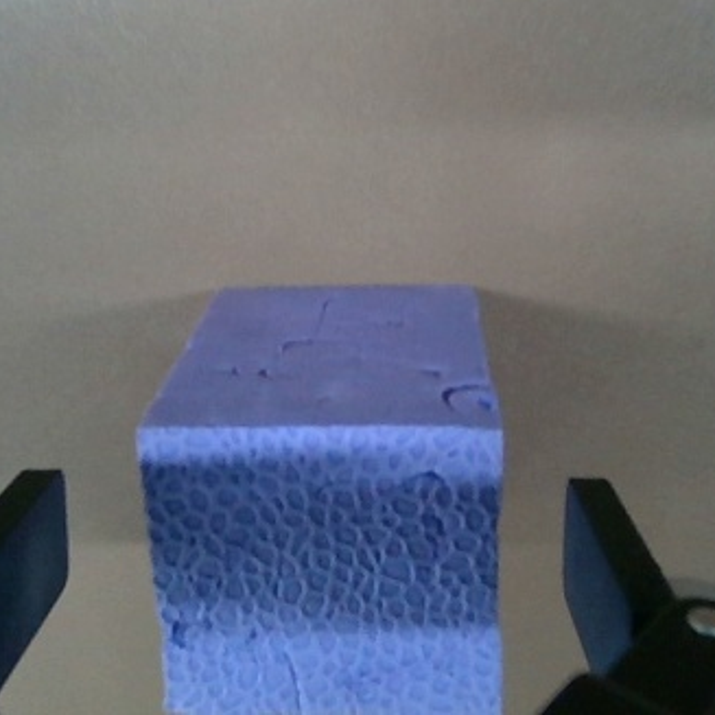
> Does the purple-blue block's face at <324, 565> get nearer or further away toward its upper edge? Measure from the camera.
Nearer.
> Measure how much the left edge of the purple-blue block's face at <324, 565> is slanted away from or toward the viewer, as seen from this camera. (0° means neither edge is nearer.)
Away by 7 degrees.
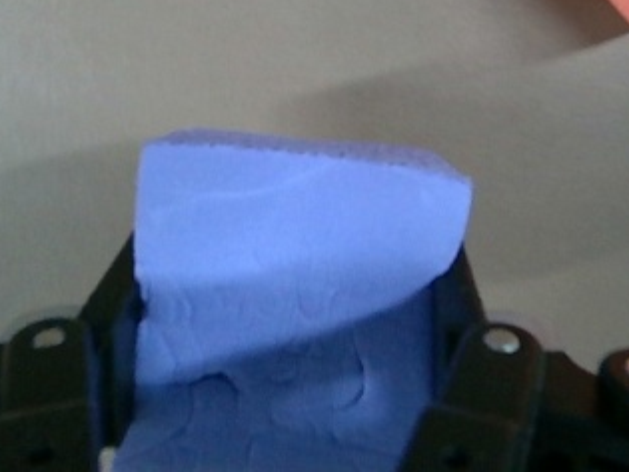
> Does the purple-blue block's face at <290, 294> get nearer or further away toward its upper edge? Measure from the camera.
Nearer.
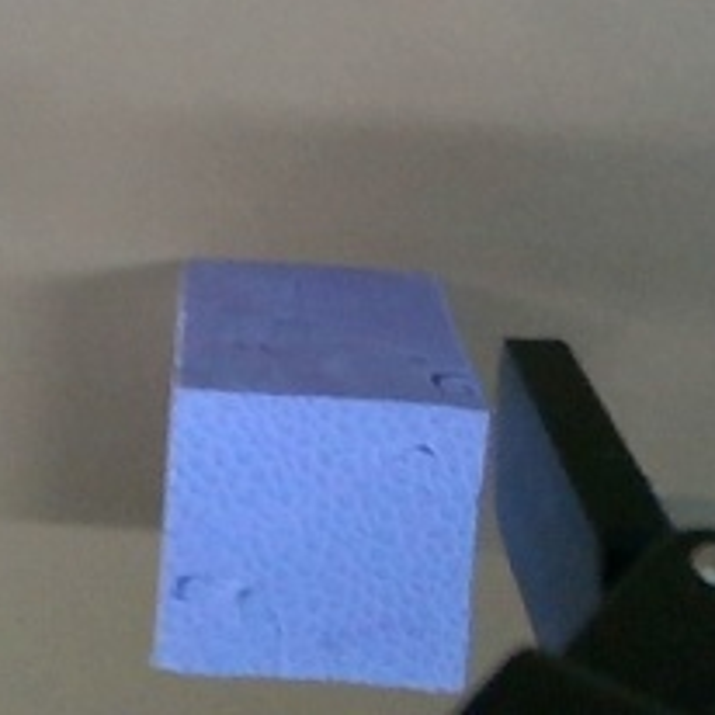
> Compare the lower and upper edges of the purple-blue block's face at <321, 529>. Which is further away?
Lower.
